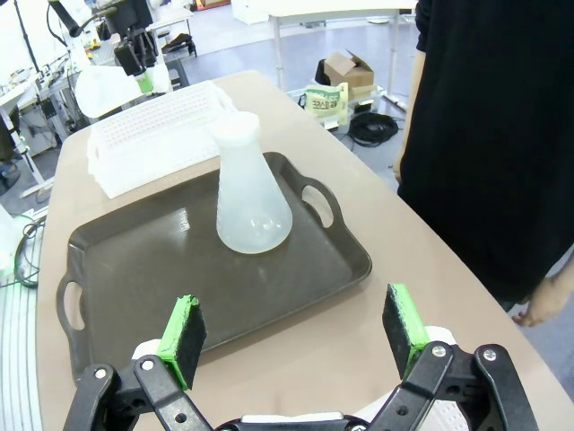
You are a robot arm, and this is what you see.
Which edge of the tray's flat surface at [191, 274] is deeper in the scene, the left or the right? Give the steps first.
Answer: Normal (right, down, forward): [-0.08, -0.68, -0.73]
Result: Left
